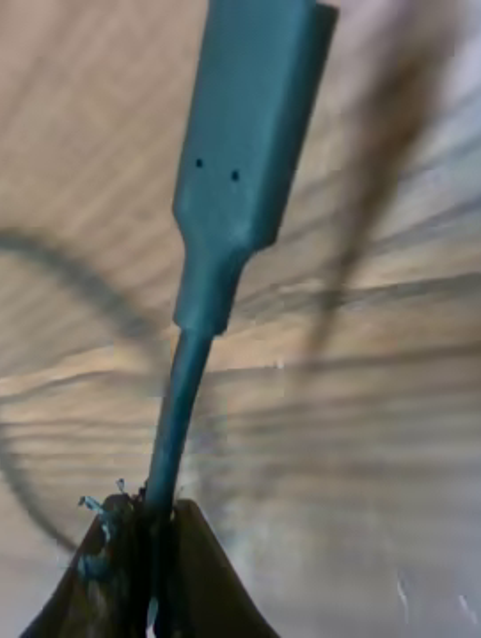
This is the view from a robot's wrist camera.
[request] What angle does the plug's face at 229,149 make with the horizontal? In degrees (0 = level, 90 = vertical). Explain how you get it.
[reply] Normal (right, down, forward): x=-0.54, y=0.21, z=-0.82
Up: x=-0.56, y=0.31, z=-0.77
Result: 7 deg
